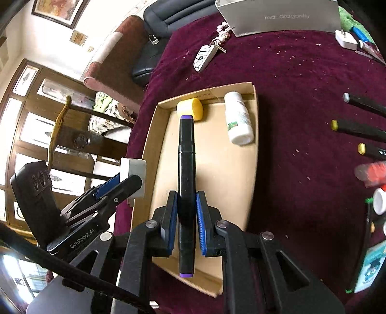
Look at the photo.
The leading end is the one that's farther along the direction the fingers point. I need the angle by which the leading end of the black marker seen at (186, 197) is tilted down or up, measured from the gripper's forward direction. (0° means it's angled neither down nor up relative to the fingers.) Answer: up by 63 degrees
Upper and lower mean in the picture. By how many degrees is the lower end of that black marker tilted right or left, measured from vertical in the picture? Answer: right by 1 degree
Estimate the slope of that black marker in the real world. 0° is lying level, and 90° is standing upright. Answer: 4 degrees
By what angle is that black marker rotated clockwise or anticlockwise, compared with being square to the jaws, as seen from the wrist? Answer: anticlockwise by 1 degree
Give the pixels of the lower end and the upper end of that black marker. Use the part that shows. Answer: (187, 277) and (186, 115)
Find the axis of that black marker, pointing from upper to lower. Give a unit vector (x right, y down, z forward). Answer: [0.02, 0.98, -0.21]
